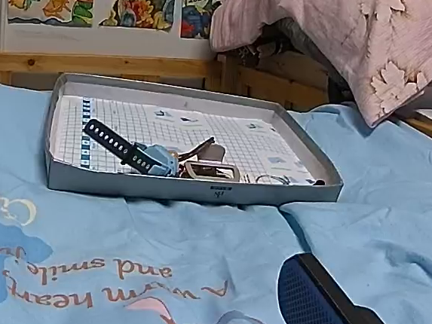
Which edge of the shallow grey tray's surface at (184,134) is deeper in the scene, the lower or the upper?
the upper edge
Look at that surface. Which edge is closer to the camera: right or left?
the left edge
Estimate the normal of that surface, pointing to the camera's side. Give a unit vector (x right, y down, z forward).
x=0.26, y=-0.85, z=-0.46
